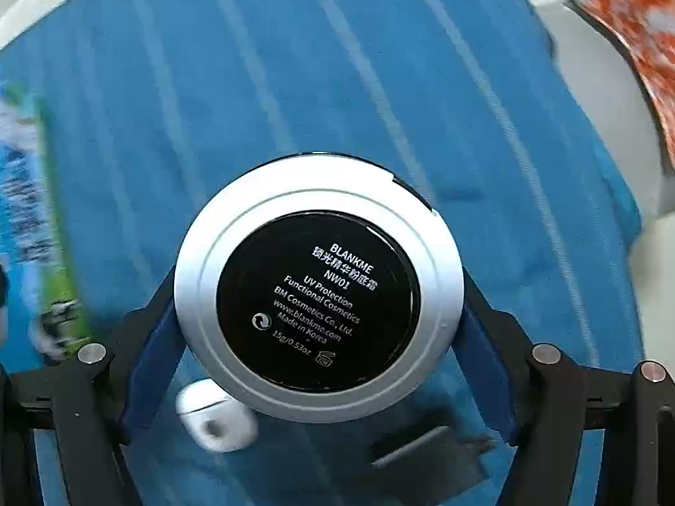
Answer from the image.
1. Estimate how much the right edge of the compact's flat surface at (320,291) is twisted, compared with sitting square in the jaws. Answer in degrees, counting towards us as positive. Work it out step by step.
Normal (right, down, forward): (0.02, 0.23, -0.97)
Line between the fingertips: (1.00, 0.00, 0.04)
Result: 1
